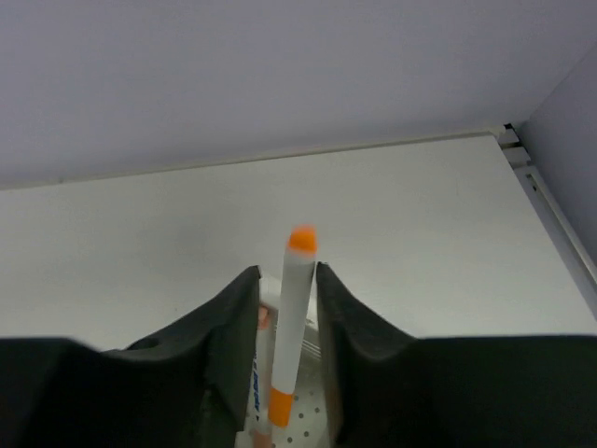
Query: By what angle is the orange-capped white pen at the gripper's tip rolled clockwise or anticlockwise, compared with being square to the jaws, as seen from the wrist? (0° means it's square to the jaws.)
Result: Clockwise by 10 degrees.
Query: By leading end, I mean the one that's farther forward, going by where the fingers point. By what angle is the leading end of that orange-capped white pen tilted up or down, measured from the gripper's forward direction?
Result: Up by 55 degrees.
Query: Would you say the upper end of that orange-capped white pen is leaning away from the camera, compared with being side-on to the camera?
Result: No.
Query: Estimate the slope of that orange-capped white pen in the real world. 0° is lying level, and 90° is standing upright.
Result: 44 degrees.
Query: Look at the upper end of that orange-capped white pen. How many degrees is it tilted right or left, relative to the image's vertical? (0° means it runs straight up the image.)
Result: Right by 8 degrees.
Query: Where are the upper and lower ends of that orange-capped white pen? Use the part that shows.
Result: (x=305, y=225) and (x=276, y=435)
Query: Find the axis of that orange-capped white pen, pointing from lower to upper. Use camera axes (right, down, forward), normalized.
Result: (0.13, -0.96, -0.26)
